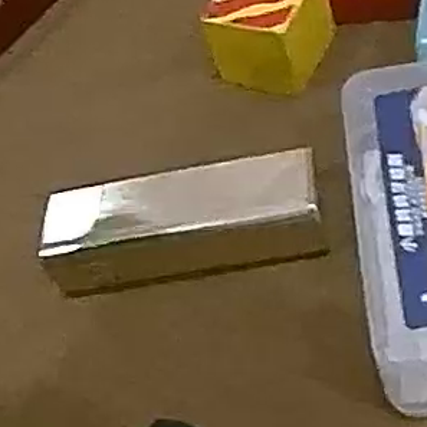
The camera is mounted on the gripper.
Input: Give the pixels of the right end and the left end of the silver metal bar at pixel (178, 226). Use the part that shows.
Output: (321, 200) and (36, 252)
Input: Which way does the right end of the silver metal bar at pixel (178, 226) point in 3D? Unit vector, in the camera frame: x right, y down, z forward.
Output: x=0.96, y=-0.17, z=-0.21
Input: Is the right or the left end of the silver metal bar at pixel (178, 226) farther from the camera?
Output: The left end.
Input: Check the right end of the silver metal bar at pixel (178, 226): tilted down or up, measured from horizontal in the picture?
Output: Up.
